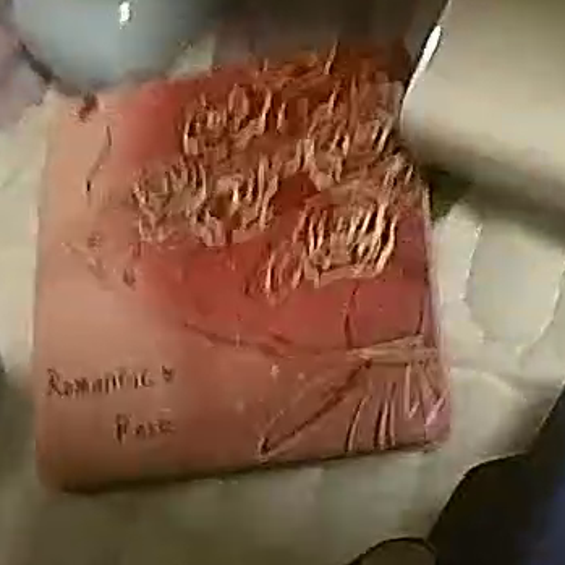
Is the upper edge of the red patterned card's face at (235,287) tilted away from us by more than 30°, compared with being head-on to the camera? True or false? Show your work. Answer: Normal (right, down, forward): (-0.37, -0.32, -0.88)
Result: false
